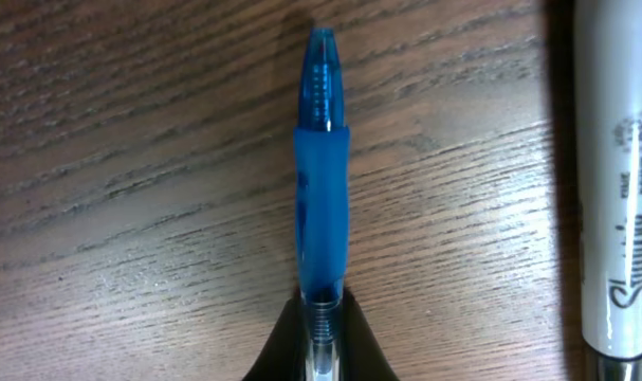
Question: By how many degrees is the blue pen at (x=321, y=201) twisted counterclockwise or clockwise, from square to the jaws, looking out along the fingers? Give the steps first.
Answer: Ends: upper (x=322, y=29); lower (x=320, y=379)
Axis, lower to upper (right, down, forward): [0.00, -0.93, -0.37]
Fingers: [0.02, -0.42, 0.91]
Result: 0 deg

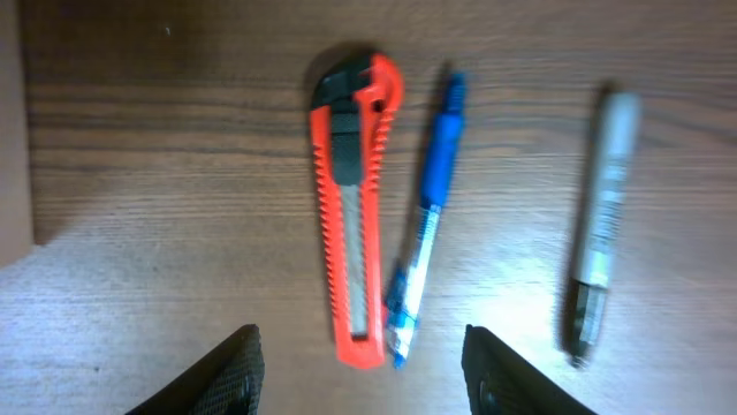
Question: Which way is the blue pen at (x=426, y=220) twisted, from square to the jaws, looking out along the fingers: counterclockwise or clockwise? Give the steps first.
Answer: Ends: upper (x=462, y=74); lower (x=390, y=366)
Axis, lower to upper (right, down, forward): [0.17, -0.92, -0.35]
Fingers: [0.00, -0.42, 0.91]
Result: Clockwise

